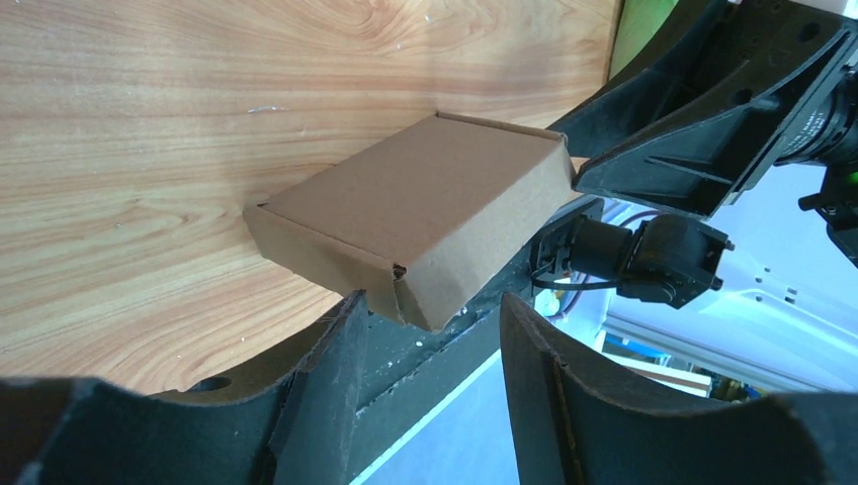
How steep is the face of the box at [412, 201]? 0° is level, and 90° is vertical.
87 deg
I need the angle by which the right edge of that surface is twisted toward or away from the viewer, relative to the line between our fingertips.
Toward the viewer by 5 deg
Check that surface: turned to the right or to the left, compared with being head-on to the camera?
To the left
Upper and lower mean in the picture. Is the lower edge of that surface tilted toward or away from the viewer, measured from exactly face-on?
Toward the viewer
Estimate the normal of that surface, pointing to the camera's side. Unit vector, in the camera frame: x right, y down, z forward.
x=-0.09, y=-0.82, z=-0.56
